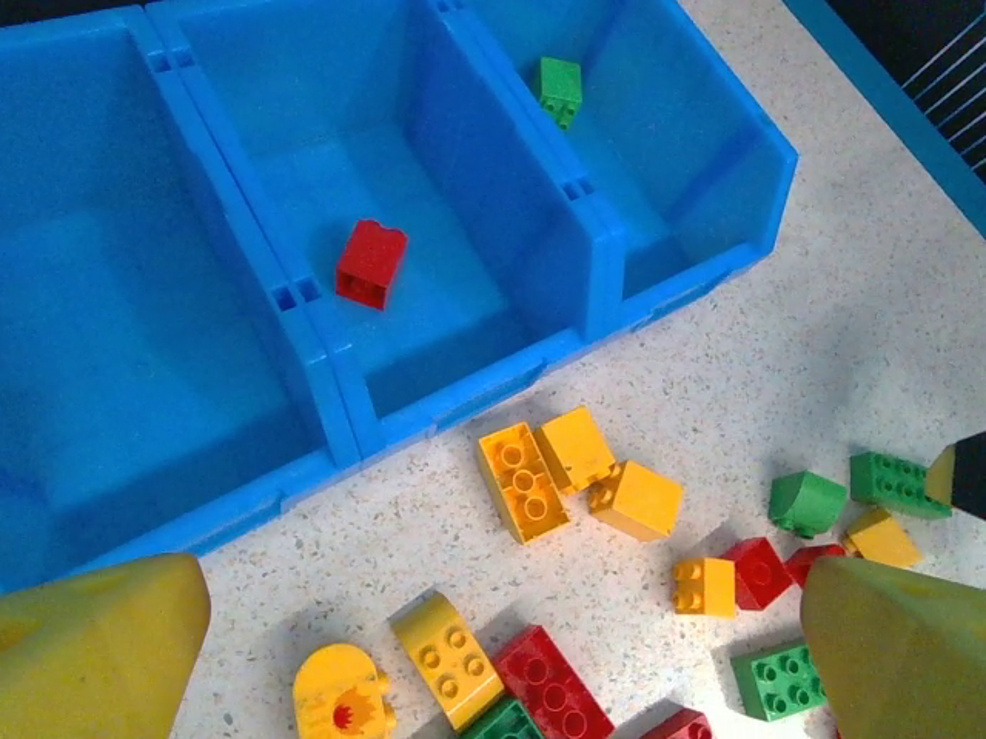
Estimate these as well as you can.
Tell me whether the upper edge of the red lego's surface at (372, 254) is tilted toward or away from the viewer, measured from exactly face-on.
Away from the viewer.
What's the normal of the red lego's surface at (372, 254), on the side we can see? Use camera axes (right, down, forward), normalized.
[0.23, -0.36, -0.91]
